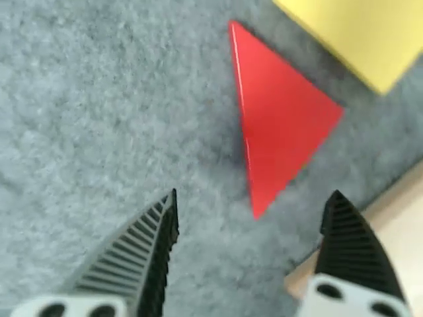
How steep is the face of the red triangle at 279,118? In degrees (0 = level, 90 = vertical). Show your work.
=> Normal (right, down, forward): (0.05, 0.35, -0.93)
Up: (0.05, 0.33, -0.94)
Result: 1°
